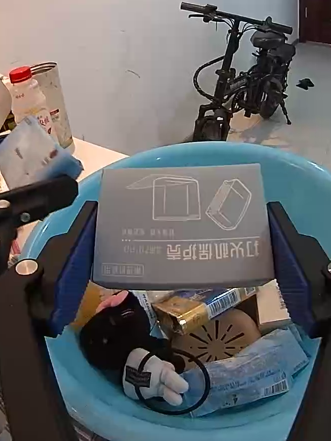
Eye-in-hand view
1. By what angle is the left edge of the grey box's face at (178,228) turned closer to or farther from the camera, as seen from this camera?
Farther by 1°.
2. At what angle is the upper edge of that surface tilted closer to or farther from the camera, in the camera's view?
Farther by 16°.
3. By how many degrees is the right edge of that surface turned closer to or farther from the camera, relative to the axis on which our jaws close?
0°.
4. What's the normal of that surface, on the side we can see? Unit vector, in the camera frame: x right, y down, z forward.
(-0.05, -0.31, -0.95)
